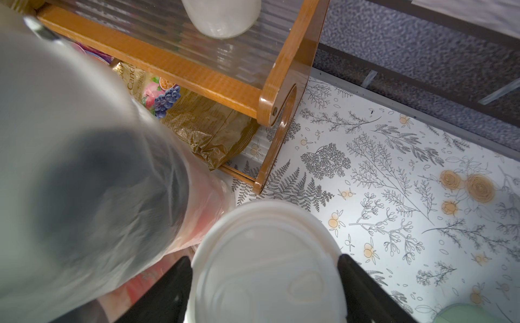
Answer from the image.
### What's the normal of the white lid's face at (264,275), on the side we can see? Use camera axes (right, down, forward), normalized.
x=-0.12, y=-0.27, z=-0.96

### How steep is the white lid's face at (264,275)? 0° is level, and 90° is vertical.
4 deg

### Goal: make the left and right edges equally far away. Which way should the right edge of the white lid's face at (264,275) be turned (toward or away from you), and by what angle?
Turn it 6 deg away from me

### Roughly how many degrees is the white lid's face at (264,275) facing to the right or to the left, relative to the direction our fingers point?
8 deg to the left

